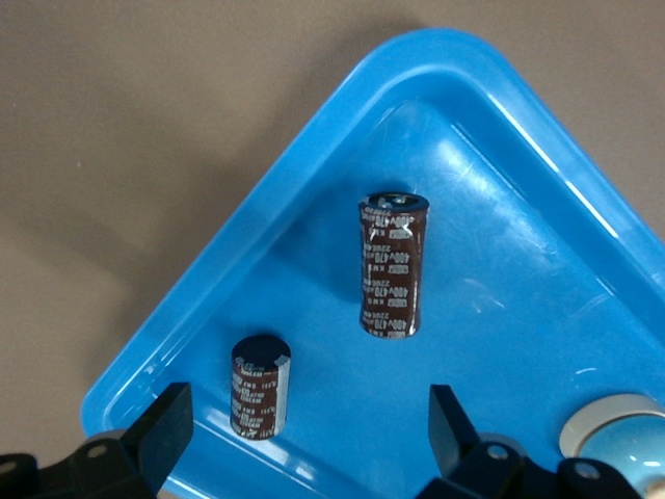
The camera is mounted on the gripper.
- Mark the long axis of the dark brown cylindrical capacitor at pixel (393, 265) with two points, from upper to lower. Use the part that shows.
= (394, 192) and (392, 338)
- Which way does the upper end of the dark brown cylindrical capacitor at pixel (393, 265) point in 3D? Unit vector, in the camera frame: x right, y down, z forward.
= x=-0.06, y=-0.91, z=-0.41
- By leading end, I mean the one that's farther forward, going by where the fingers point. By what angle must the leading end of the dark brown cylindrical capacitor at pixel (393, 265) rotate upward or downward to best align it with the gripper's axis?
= turn it 70° upward
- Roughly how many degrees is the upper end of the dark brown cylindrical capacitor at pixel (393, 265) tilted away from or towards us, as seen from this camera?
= 27° towards us
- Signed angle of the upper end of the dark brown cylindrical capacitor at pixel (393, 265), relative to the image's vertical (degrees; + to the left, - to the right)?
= -1
